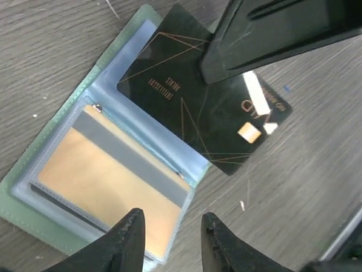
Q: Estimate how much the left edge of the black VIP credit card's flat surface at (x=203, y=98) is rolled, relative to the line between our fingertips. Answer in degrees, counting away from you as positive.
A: -2
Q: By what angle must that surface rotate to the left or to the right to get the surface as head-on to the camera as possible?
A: turn it 7° left
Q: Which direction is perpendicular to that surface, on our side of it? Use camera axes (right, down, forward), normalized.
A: [0.05, 0.26, -0.96]
